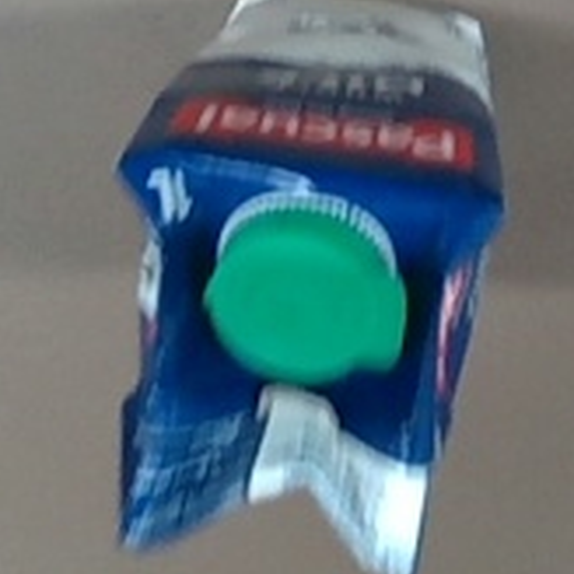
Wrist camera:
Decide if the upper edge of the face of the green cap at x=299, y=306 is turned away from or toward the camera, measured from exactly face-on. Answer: Toward
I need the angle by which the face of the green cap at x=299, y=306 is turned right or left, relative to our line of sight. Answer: Left by 6°
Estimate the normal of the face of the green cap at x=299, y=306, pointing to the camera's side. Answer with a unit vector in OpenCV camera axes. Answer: (-0.09, 0.44, -0.89)
